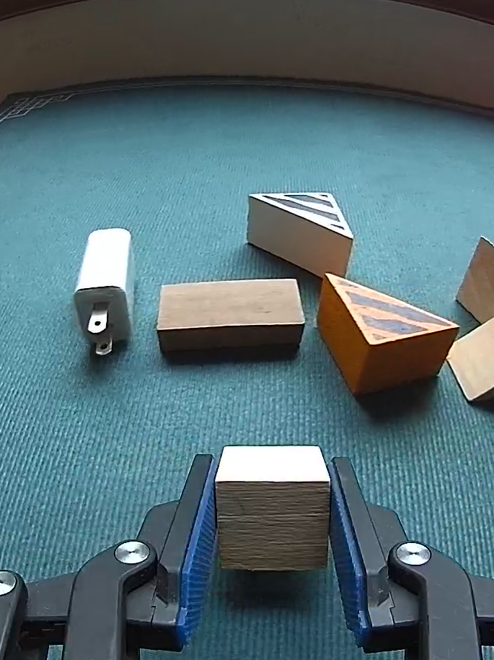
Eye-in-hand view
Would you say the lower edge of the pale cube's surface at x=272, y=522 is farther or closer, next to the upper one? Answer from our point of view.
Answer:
Farther
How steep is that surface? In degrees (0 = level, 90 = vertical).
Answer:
50°
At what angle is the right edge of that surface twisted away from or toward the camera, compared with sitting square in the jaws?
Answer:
Toward the camera by 2°
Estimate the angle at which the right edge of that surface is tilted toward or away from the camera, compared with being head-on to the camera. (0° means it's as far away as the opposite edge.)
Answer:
Toward the camera by 1°
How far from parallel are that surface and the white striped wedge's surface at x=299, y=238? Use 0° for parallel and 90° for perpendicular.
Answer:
49°
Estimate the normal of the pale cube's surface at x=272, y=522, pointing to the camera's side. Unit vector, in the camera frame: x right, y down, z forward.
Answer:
(-0.07, 0.11, -0.99)
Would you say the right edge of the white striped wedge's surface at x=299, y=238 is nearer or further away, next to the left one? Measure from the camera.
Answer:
Nearer
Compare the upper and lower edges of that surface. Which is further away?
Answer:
The lower edge
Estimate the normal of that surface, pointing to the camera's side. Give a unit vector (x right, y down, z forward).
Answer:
(-0.62, 0.56, -0.55)
